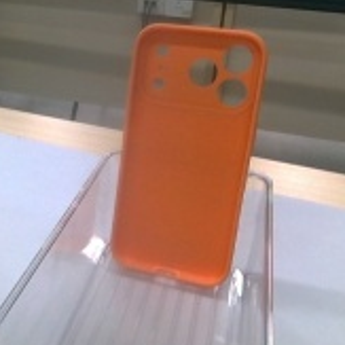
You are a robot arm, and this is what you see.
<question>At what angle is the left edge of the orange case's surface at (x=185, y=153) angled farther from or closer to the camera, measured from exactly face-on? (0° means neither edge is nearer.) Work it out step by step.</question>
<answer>Normal (right, down, forward): (-0.11, 0.21, -0.97)
Result: farther from the camera by 5°</answer>
